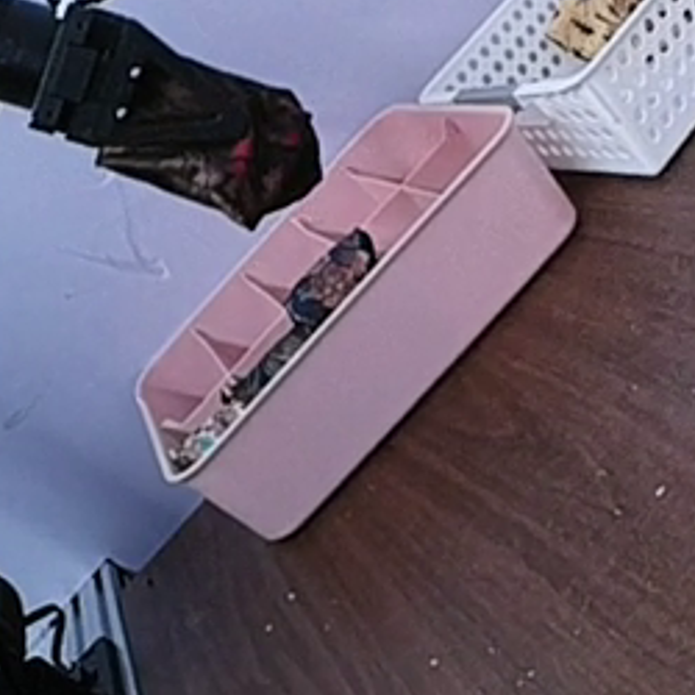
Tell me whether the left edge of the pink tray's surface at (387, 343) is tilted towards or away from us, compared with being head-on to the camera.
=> towards us
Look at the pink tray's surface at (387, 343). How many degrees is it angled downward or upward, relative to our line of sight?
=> downward by 19 degrees
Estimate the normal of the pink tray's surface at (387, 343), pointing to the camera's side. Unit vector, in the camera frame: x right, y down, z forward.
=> x=0.36, y=0.30, z=-0.89
